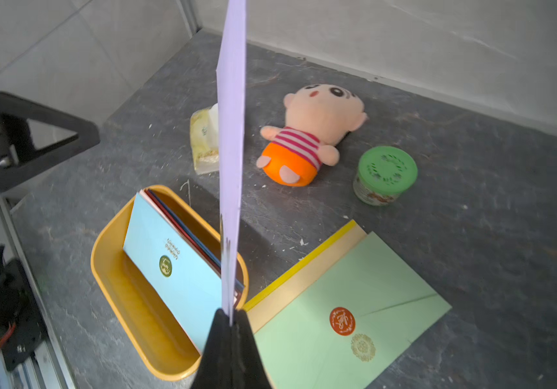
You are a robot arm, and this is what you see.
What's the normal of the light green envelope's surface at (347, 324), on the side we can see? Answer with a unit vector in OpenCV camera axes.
[-0.06, -0.42, -0.90]
